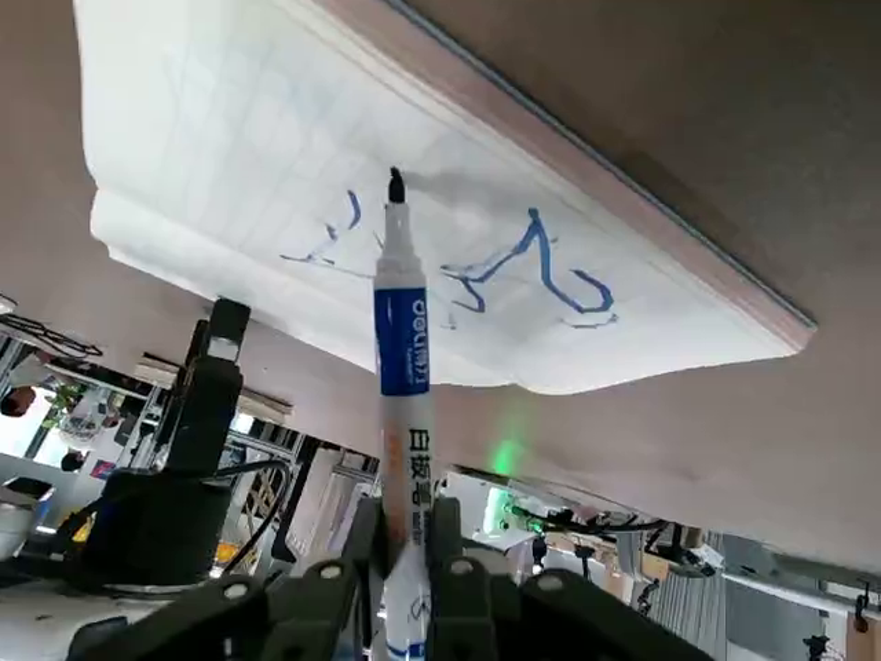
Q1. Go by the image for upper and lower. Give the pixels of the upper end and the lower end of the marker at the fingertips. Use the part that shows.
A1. [397, 168] and [413, 659]

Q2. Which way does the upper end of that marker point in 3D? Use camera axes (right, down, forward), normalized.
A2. x=-0.03, y=-1.00, z=-0.06

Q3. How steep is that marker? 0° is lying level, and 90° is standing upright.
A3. 61°.

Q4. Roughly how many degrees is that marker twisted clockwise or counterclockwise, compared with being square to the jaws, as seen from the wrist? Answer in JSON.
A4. {"direction": "counterclockwise", "degrees": 1}

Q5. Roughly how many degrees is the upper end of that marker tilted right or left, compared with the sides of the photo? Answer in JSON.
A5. {"direction": "left", "degrees": 2}

